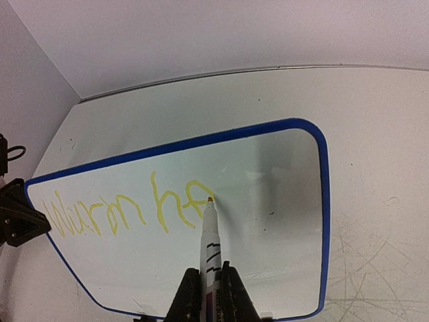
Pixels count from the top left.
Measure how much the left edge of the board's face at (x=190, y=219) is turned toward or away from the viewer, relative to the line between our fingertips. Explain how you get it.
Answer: Normal (right, down, forward): [-0.18, 0.36, -0.92]
Line between the fingertips: [1.00, -0.01, 0.02]
Result: 11° away
